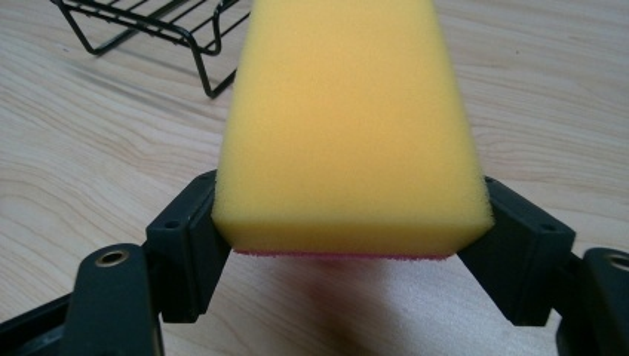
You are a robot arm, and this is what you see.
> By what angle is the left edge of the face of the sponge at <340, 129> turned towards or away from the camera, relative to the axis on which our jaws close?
0°
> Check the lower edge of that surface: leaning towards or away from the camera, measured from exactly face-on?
towards
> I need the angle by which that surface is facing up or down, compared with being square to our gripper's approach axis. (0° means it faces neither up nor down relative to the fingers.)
up by 44°
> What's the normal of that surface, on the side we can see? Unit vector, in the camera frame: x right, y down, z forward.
(0.01, -0.44, -0.90)
